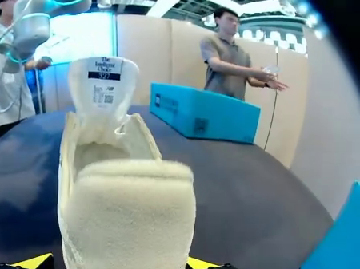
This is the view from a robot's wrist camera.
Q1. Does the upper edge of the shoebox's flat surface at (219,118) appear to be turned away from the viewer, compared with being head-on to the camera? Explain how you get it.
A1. Normal (right, down, forward): [0.42, 0.33, -0.84]
Result: no

